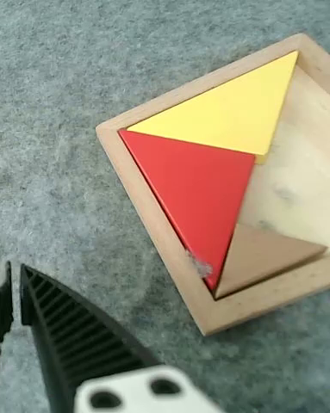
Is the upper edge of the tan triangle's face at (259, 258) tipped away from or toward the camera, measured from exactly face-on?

away from the camera

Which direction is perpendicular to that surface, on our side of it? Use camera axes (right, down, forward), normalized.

(-0.03, -0.44, -0.90)

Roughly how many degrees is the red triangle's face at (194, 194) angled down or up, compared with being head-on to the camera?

up by 30°

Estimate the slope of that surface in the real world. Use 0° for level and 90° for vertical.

0°

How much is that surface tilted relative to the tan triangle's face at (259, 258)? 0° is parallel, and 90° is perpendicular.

2°

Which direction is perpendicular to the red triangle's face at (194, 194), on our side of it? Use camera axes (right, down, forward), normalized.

(-0.05, -0.47, -0.88)

